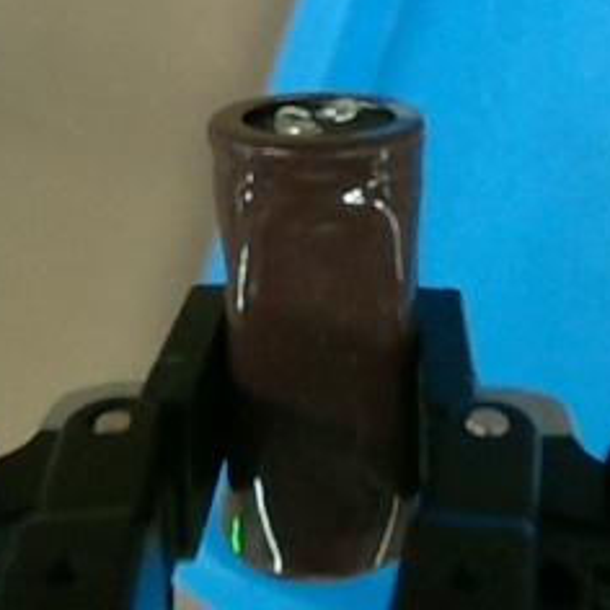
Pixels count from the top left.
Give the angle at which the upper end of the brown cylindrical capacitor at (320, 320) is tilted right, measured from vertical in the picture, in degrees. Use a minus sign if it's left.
0
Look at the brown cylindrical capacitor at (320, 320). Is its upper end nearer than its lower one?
yes
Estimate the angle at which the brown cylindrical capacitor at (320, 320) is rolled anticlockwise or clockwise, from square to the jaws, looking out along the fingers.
clockwise by 2 degrees
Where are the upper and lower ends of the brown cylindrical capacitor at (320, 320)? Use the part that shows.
(321, 94) and (318, 576)
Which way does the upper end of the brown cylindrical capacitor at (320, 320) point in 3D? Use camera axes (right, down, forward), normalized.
(0.00, -0.91, -0.40)
